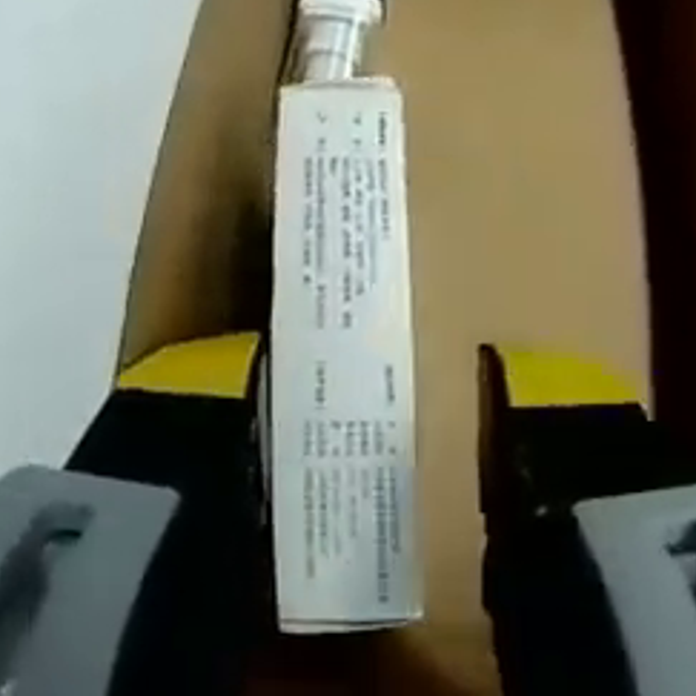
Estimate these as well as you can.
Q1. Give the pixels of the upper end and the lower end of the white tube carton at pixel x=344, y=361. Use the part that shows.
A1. x=343, y=81 and x=350, y=633

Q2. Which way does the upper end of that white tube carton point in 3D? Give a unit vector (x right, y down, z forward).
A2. (-0.01, -0.99, 0.14)

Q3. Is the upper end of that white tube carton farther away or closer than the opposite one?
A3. Farther away.

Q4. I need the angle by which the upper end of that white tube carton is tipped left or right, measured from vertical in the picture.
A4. Left by 1 degree.

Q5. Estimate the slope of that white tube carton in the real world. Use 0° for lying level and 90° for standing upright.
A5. 3 degrees.

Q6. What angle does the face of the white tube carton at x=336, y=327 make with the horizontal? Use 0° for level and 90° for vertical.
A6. 7 degrees.

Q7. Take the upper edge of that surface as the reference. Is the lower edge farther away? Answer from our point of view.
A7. Nope.

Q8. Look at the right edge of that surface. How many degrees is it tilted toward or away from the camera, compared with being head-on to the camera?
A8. Away from the camera by 6 degrees.

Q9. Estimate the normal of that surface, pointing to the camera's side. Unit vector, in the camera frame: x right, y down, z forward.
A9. (0.13, -0.13, -0.98)

